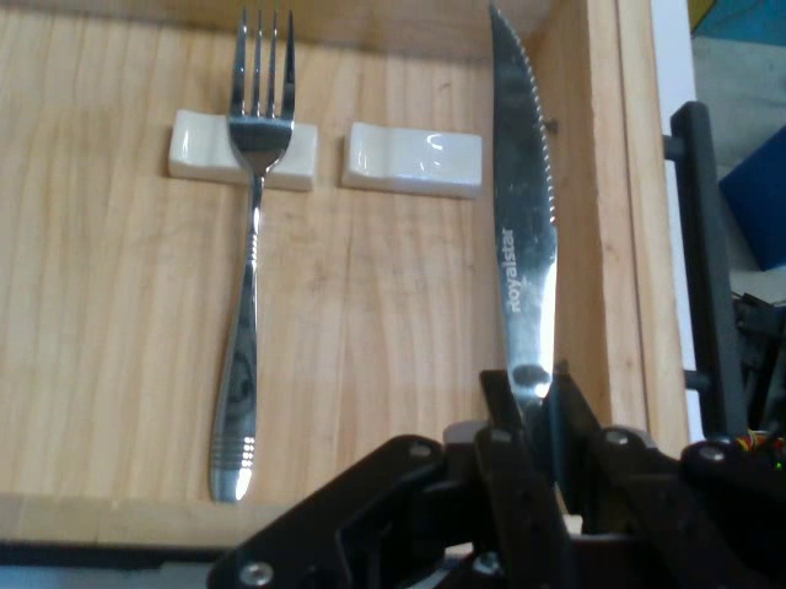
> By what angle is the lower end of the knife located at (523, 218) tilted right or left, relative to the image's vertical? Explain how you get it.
Ends: lower (537, 422); upper (510, 2)
Result: right by 4°
